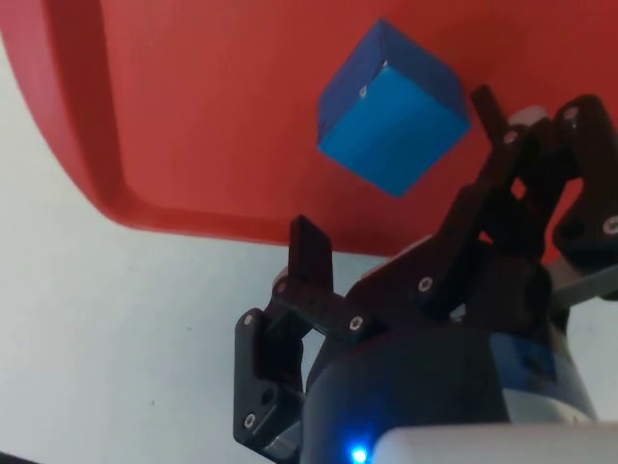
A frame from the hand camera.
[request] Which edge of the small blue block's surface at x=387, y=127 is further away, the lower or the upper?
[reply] Lower
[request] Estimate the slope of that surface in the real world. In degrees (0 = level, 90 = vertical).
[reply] 4 degrees
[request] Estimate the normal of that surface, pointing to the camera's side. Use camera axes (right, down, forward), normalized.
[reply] x=-0.03, y=0.74, z=-0.67
